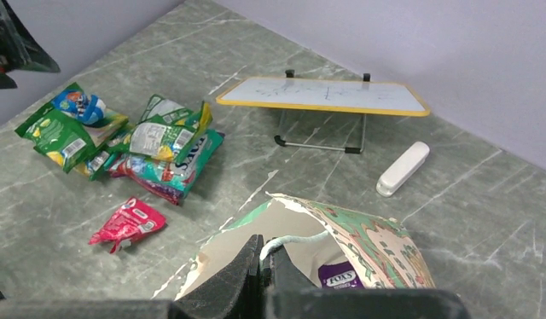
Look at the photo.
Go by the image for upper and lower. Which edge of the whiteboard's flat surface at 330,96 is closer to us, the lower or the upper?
The lower edge
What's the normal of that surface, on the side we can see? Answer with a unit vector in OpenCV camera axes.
[0.01, -0.92, -0.38]
